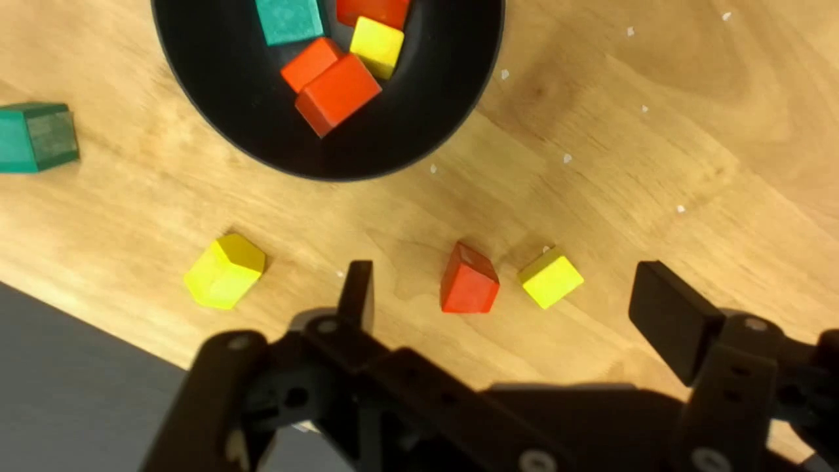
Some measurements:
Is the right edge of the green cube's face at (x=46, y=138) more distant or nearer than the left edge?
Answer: more distant
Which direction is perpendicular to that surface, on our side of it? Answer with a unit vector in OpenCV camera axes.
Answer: [1.00, 0.01, 0.01]
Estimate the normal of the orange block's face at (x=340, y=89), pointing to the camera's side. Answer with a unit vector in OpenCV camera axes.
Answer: [0.15, 0.17, -0.97]
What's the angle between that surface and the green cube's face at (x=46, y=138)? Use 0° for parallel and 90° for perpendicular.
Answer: 82 degrees
